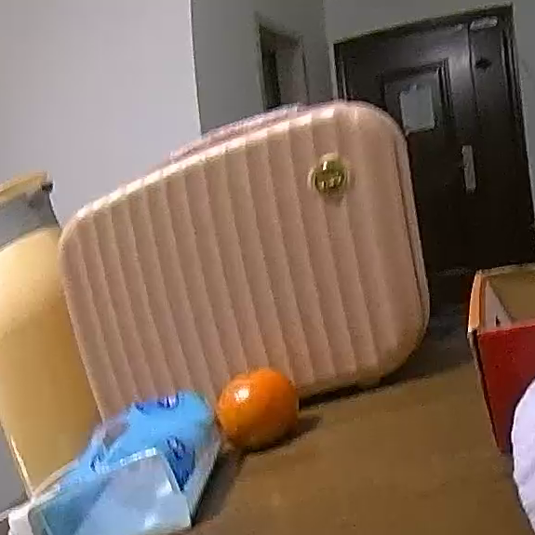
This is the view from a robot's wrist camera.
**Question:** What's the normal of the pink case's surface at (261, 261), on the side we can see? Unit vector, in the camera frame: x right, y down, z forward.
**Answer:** (-0.28, 0.12, -0.95)

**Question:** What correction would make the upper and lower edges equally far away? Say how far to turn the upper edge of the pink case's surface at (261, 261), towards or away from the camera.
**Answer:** Turn it 7° away from the camera.

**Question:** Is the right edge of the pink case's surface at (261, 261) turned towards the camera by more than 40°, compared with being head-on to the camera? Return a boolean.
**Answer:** False

